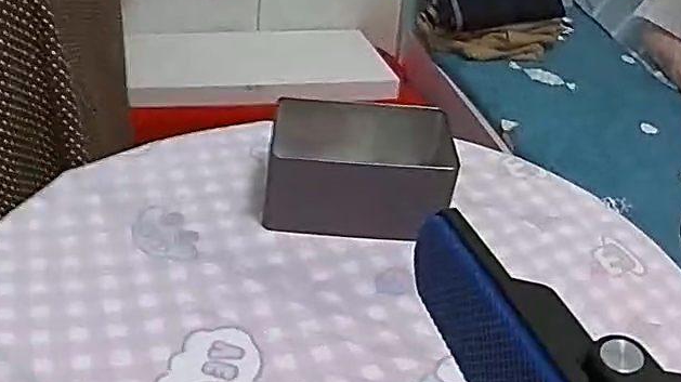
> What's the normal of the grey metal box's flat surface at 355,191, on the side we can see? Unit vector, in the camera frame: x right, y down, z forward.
(0.01, 0.57, -0.82)
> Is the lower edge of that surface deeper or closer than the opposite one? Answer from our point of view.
Deeper.
